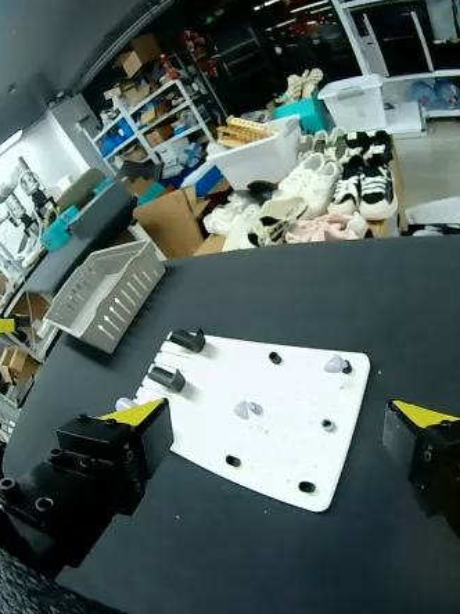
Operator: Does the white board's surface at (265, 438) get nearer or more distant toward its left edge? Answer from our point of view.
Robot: more distant
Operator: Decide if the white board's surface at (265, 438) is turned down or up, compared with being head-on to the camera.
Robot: up
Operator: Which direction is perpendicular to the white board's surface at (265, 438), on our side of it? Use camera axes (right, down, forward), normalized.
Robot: x=-0.50, y=-0.61, z=-0.62
